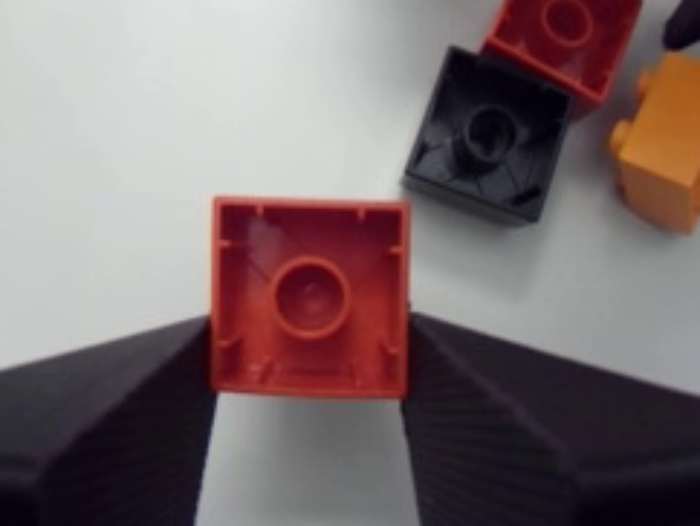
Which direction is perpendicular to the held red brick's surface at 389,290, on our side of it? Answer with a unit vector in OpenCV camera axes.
(0.00, -0.04, -1.00)
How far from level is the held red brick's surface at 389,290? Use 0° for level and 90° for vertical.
1°.
